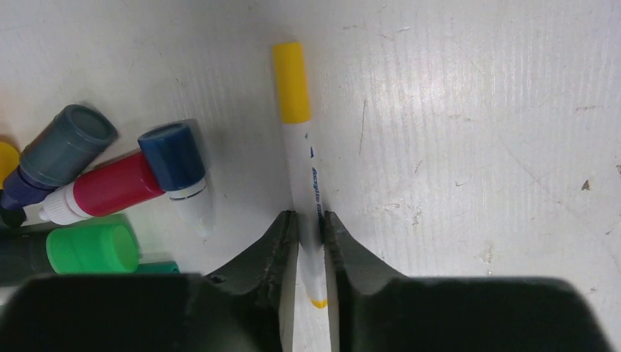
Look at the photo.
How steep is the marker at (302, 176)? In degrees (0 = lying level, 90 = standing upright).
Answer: 0°.
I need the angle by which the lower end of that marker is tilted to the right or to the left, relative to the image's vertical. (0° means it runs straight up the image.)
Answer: Right by 7°.
